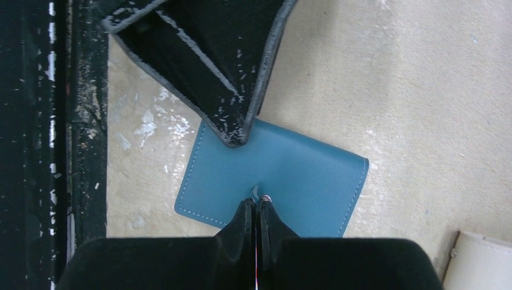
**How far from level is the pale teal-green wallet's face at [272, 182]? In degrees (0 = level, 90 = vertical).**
1°

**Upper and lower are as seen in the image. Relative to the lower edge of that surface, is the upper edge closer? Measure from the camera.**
Yes

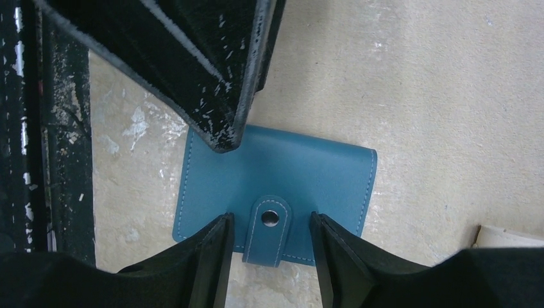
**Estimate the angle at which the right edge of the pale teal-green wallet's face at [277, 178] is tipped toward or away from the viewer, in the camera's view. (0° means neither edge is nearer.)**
3° away

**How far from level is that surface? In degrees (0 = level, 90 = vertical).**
5°

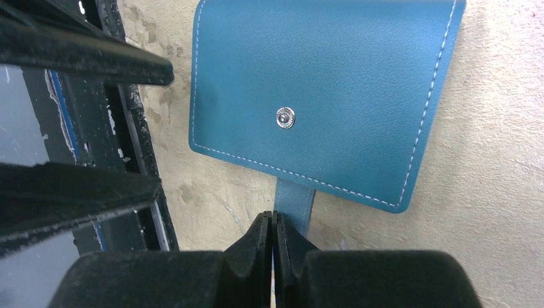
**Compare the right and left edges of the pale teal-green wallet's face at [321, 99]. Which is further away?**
Left

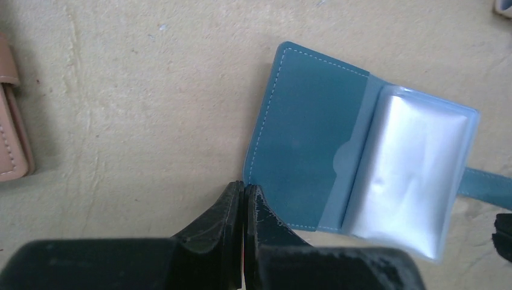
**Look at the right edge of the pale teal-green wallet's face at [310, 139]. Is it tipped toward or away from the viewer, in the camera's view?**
Away

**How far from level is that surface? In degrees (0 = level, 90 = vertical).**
4°

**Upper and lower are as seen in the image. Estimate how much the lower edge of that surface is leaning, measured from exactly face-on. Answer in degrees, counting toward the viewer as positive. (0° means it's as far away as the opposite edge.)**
-11

